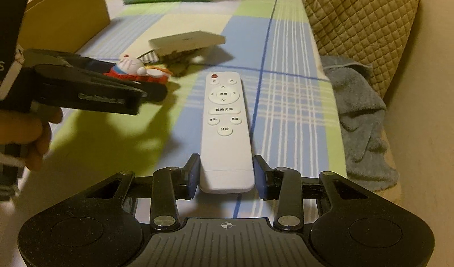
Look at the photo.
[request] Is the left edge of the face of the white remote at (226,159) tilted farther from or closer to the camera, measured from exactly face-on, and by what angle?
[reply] Farther by 2°.
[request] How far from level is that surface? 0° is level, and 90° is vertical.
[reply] 4°.
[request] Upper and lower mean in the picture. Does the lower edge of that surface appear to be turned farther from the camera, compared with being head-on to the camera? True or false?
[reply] False.
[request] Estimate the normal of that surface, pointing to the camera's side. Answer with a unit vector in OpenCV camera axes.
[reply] [-0.03, -0.64, -0.77]
